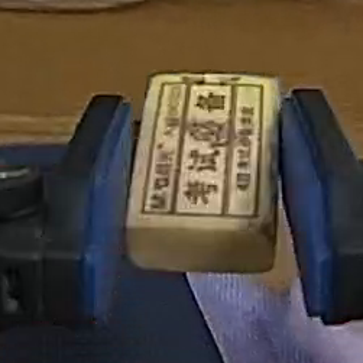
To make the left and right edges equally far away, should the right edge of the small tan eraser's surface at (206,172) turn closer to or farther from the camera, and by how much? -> turn it farther from the camera by 2°
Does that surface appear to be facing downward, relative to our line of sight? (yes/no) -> no
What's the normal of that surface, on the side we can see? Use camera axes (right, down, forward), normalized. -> x=-0.04, y=-0.63, z=-0.78
